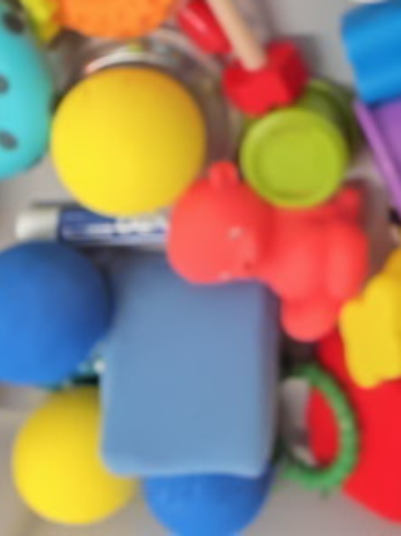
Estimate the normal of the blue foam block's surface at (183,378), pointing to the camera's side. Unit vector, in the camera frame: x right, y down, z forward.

(-0.17, -0.31, -0.94)

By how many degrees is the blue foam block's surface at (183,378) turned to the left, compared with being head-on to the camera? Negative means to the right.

11

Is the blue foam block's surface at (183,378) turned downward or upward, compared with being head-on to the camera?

Upward.

